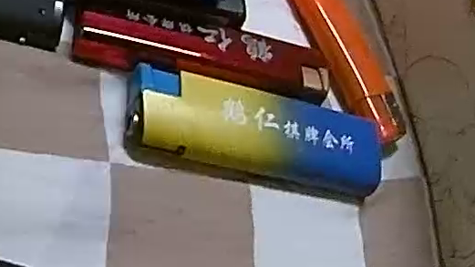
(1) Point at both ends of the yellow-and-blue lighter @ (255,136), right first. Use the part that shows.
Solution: (382,172) and (124,101)
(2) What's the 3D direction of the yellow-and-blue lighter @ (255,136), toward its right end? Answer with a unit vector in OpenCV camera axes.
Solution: (0.89, 0.23, 0.38)
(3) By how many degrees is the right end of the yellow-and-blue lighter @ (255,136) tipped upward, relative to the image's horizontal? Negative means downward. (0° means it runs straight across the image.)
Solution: -15
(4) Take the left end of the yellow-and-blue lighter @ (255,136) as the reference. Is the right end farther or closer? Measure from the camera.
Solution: farther
